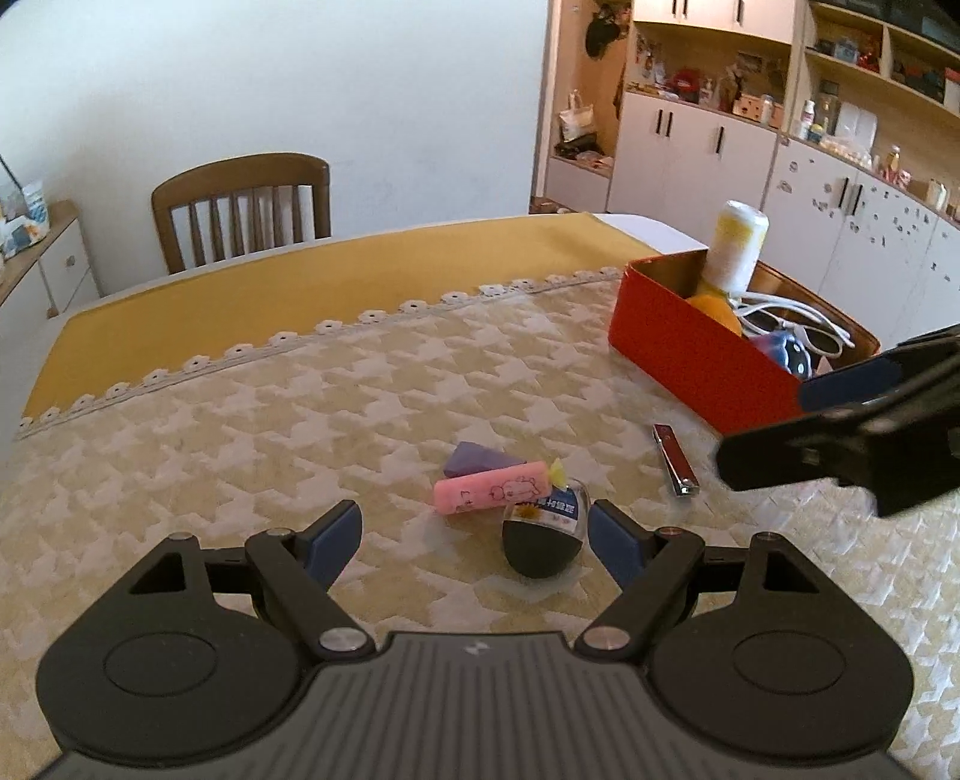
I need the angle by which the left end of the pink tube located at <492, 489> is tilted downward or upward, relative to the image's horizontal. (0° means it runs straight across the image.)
Down by 10 degrees.
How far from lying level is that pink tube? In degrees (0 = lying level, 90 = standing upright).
23 degrees.
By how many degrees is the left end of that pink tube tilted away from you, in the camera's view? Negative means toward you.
16
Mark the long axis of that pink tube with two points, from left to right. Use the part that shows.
<433, 499> and <550, 479>
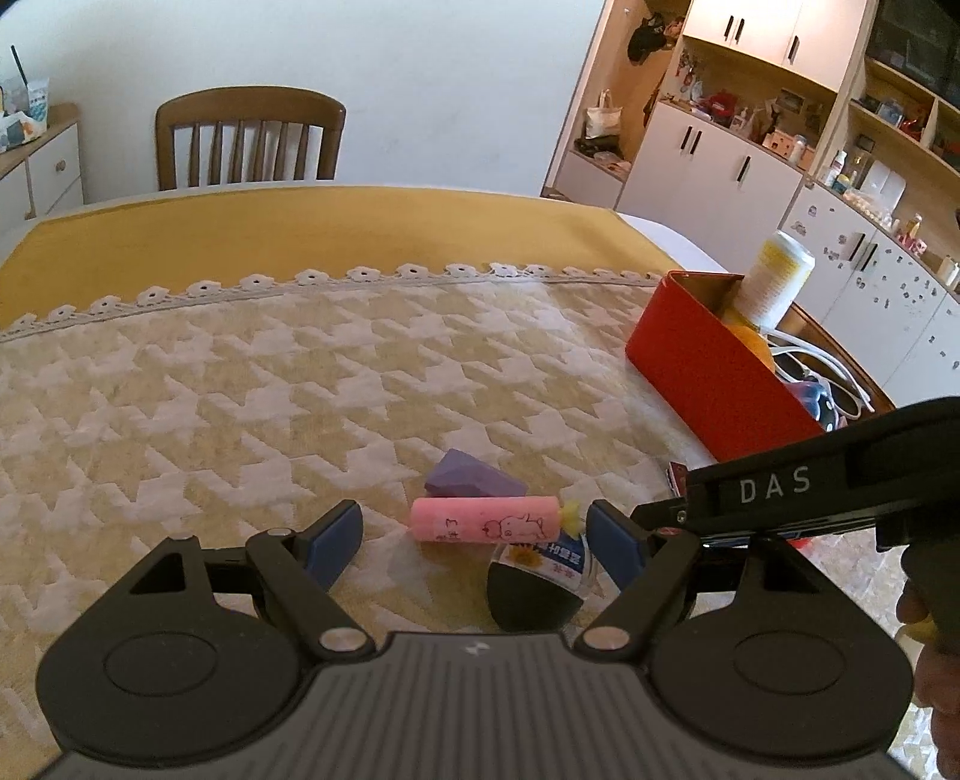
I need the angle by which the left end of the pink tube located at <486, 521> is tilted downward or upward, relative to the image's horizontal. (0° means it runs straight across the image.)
Up by 1 degree.
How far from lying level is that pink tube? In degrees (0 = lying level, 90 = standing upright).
22 degrees.
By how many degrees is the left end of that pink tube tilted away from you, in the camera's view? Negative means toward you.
8
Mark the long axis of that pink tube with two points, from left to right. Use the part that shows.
<410, 519> and <561, 520>
